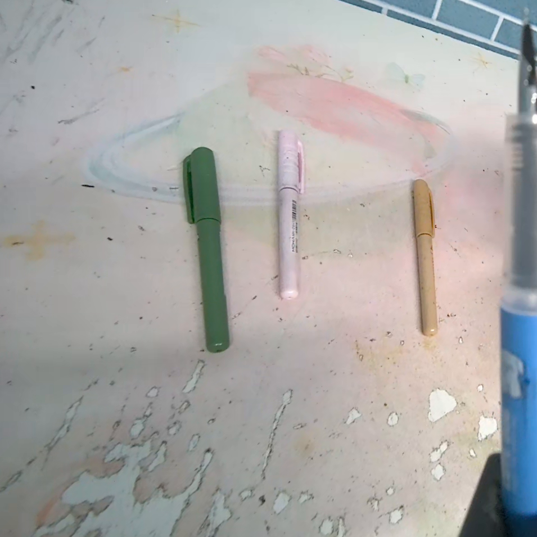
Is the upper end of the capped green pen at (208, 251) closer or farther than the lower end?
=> Farther
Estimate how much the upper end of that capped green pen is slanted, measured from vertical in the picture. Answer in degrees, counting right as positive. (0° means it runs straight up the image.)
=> -6
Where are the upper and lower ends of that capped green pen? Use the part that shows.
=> (197, 147) and (219, 352)
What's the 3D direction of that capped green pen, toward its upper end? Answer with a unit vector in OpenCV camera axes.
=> (-0.13, -0.85, 0.51)
